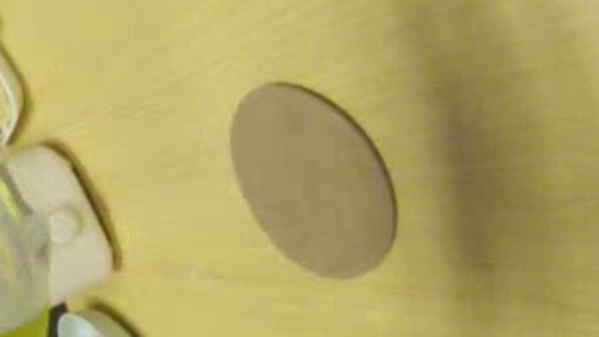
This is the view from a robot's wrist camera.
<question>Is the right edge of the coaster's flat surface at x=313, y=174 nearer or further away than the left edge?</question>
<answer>nearer</answer>
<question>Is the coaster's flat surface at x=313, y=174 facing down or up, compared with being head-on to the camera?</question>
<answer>down</answer>
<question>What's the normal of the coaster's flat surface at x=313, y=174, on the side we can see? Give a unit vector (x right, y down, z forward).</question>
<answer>x=-0.72, y=0.36, z=-0.60</answer>
